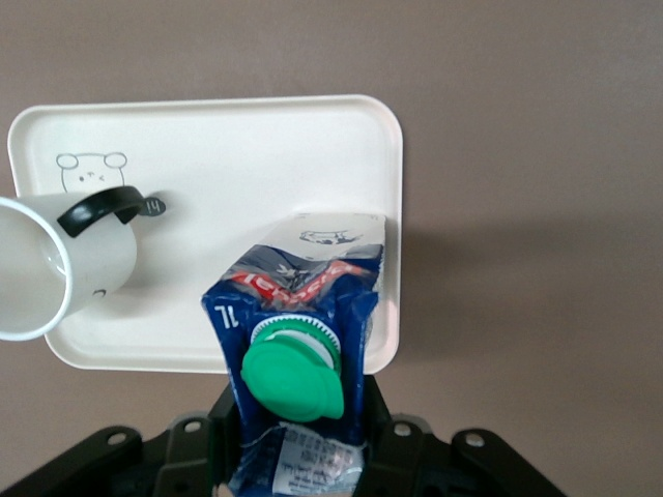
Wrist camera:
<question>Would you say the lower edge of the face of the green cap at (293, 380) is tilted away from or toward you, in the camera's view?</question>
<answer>Away</answer>
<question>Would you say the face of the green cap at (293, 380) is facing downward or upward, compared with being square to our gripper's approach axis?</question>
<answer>Down</answer>
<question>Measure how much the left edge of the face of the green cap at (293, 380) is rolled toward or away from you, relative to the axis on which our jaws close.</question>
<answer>Away by 15 degrees</answer>
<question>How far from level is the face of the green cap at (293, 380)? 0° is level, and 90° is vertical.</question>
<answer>12 degrees</answer>
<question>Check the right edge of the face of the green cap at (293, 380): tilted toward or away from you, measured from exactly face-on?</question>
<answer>Toward</answer>
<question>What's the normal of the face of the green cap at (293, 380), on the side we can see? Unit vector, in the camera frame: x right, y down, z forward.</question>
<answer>[-0.25, 0.31, -0.92]</answer>
